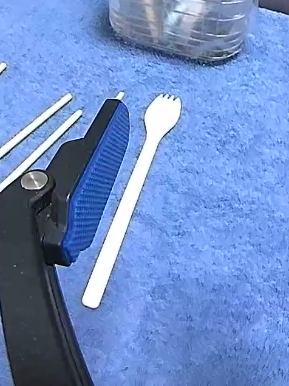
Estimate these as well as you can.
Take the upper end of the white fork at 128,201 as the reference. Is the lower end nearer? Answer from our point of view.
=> yes
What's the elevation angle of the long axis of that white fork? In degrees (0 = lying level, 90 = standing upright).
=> 0°
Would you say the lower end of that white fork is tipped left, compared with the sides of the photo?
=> yes
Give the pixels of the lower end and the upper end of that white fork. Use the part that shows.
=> 89,307 and 170,94
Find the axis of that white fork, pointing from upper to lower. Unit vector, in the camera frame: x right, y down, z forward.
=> [-0.31, 0.85, -0.43]
